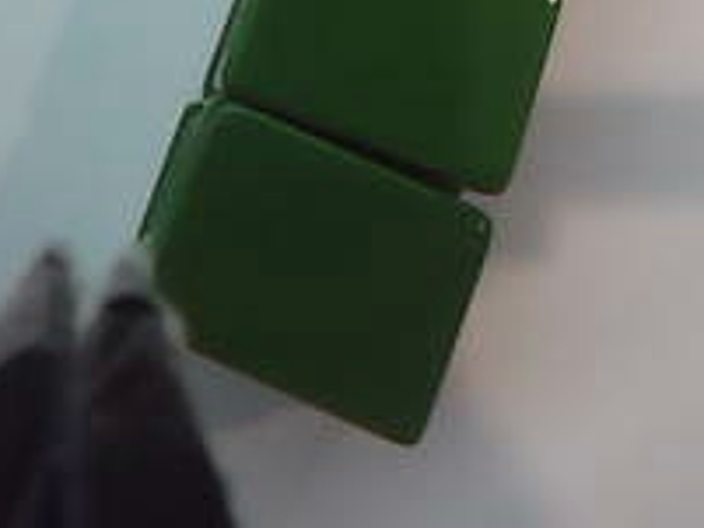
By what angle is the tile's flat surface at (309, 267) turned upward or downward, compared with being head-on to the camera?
4° down
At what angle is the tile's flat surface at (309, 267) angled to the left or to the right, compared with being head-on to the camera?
5° right
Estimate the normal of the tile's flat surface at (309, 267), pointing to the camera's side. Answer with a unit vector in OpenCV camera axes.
(0.11, 0.07, -0.99)
